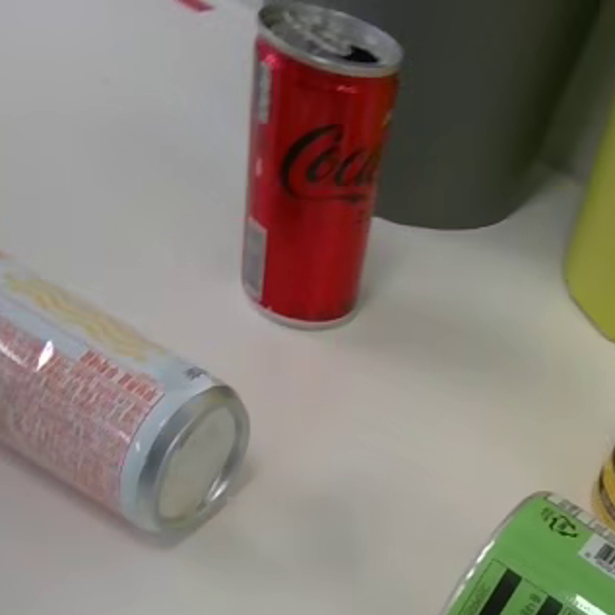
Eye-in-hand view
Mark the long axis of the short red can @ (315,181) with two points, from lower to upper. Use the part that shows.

(301,325) and (330,10)

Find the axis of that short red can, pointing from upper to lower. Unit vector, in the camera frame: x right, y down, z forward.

[-0.11, 0.84, 0.53]

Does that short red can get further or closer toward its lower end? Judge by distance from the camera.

further

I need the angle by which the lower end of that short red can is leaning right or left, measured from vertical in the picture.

left by 5 degrees

